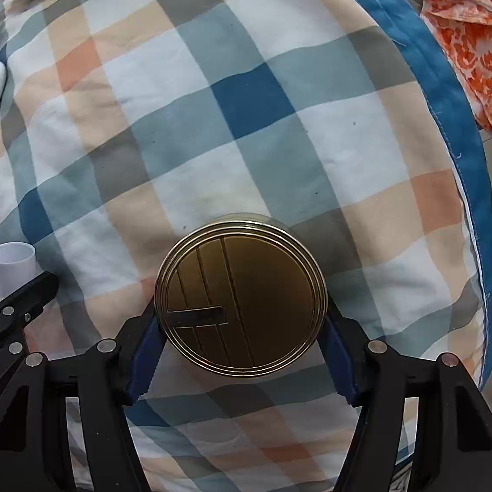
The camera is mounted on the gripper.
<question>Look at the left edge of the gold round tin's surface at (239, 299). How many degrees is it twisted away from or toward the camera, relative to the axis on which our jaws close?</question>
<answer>5 degrees away</answer>
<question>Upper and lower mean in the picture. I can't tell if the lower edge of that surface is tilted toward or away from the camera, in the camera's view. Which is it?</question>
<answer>away</answer>
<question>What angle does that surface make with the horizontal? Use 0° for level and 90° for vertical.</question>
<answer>3 degrees</answer>
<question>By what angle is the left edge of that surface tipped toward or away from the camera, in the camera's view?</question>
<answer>5 degrees away</answer>
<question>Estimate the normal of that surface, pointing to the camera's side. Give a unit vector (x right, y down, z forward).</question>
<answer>x=-0.06, y=0.20, z=-0.98</answer>
